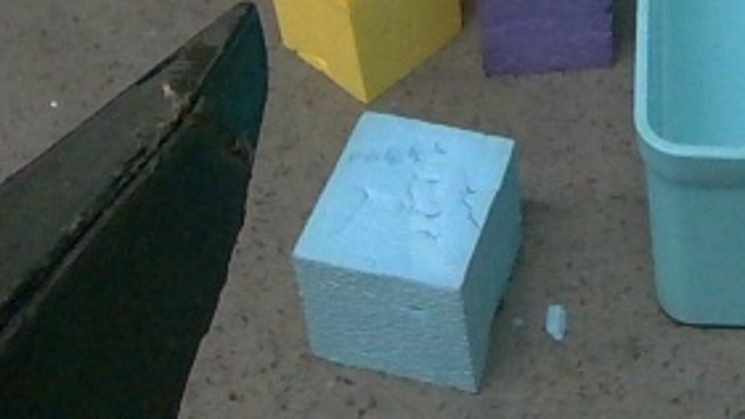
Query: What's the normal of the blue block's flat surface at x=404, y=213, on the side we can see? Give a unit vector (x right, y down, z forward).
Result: [-0.15, -0.60, -0.79]
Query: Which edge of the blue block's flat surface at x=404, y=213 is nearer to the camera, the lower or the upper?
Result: Lower.
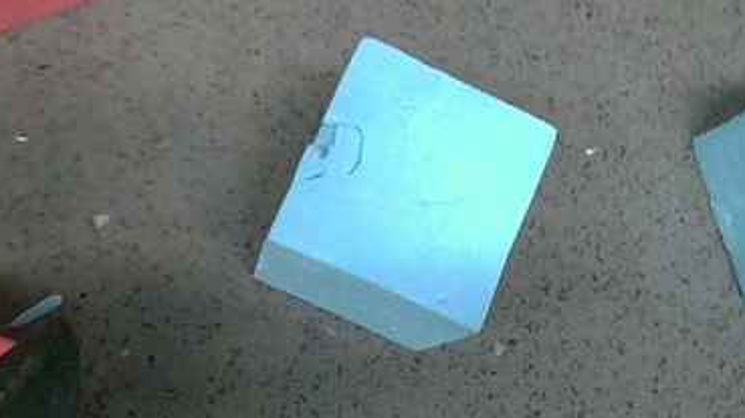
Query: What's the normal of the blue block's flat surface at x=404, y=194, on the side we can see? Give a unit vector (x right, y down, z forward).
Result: [0.21, -0.27, -0.94]
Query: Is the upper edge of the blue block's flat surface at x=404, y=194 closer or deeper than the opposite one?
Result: Deeper.
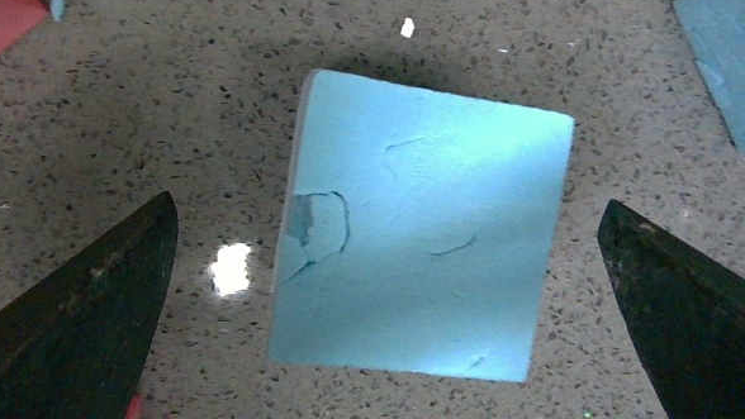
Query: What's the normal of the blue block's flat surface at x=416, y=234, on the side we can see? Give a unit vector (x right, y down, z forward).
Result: [0.18, 0.17, -0.97]
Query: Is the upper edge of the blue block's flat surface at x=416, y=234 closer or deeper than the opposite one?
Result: Closer.
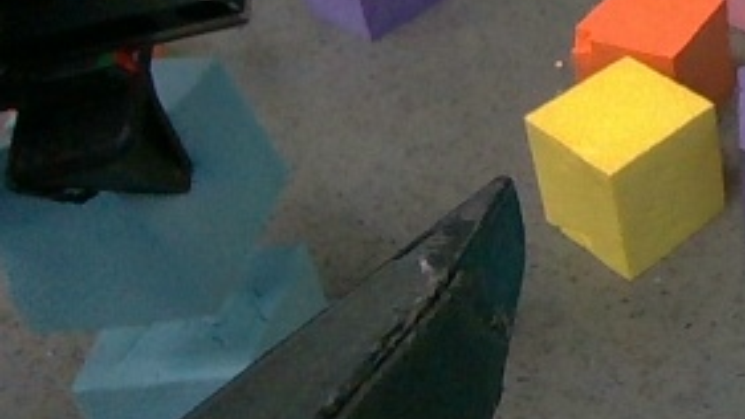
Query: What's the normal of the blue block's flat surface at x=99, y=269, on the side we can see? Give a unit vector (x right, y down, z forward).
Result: [-0.21, 0.67, -0.71]
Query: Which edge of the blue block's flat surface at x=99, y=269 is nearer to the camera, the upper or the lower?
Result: Upper.
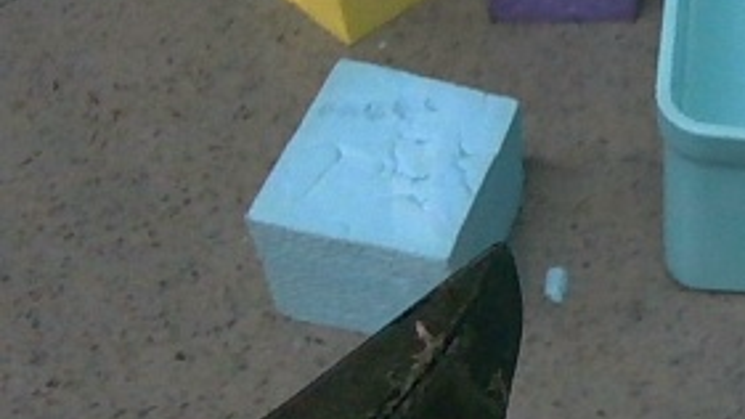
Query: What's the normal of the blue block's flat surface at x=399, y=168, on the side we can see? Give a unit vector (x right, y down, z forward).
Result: [-0.13, -0.55, -0.82]
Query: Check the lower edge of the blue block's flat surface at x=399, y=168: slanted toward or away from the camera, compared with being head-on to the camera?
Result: Toward.
